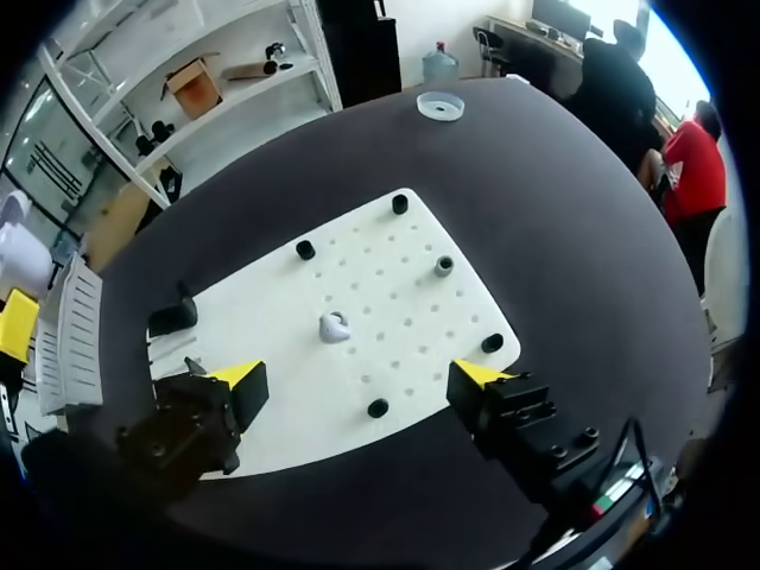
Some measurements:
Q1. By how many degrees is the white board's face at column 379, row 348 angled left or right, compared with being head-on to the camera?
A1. left by 5°

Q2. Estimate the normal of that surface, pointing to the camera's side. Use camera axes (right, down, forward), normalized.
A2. [-0.08, -0.36, -0.93]

